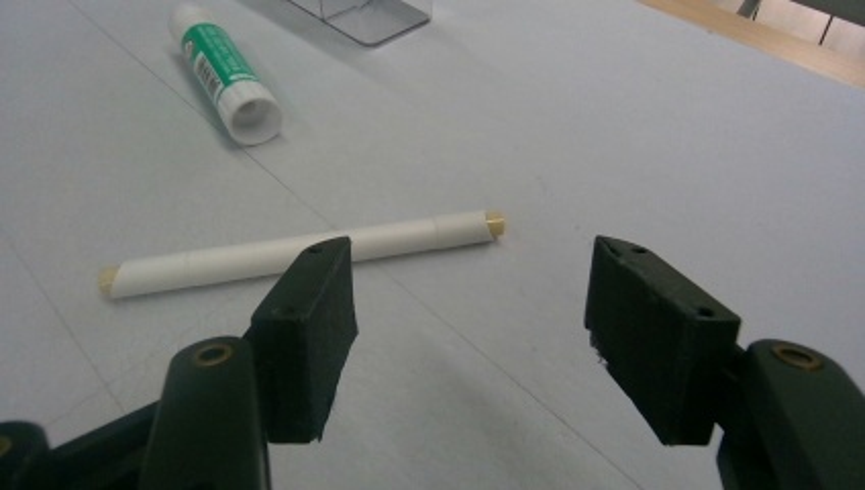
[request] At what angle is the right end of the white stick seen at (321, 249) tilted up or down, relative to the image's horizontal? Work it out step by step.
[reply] Ends: right (503, 223); left (99, 281)
Result: 8° up
